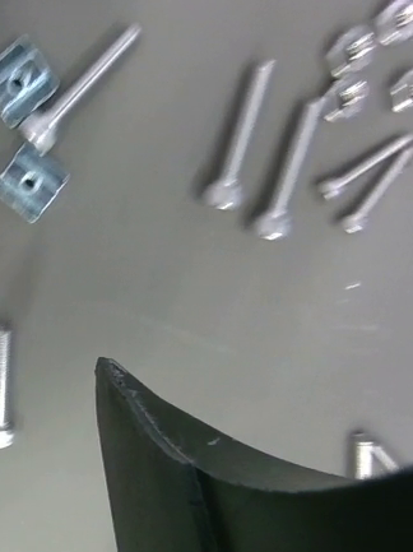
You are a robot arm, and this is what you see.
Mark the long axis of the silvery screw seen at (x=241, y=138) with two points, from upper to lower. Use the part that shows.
(x=266, y=59) and (x=219, y=209)
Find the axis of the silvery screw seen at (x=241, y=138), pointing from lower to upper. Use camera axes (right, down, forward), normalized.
x=0.28, y=-0.95, z=-0.13
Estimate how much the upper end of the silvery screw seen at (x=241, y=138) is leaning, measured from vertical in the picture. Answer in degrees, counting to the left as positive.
-18
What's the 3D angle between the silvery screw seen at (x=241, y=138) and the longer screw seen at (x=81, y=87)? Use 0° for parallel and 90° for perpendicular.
33 deg
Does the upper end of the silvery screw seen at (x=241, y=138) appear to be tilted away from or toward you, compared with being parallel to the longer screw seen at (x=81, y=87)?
toward
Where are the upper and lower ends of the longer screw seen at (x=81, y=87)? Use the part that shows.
(x=139, y=26) and (x=29, y=142)
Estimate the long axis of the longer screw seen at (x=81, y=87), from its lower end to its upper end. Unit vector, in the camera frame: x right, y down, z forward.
x=0.69, y=-0.70, z=0.18
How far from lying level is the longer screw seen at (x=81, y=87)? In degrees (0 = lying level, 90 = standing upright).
4 deg
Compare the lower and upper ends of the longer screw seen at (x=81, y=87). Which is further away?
upper
